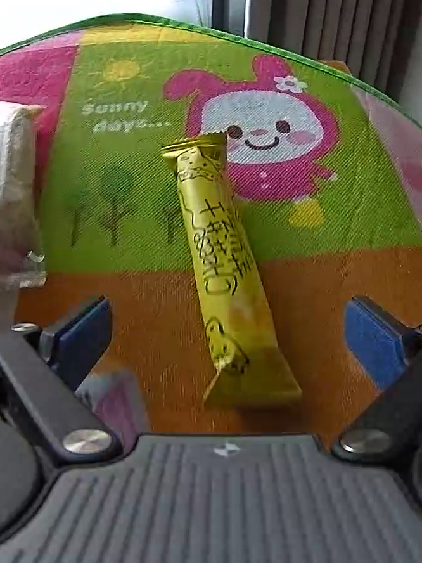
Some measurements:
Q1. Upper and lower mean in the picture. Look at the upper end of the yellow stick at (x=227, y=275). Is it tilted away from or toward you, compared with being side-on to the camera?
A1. Away

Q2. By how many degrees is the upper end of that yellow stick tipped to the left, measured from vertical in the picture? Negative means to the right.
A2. 13

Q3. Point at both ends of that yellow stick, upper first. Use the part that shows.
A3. (x=194, y=136) and (x=260, y=413)

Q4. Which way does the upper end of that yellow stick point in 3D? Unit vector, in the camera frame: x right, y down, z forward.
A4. x=-0.18, y=-0.85, z=0.50

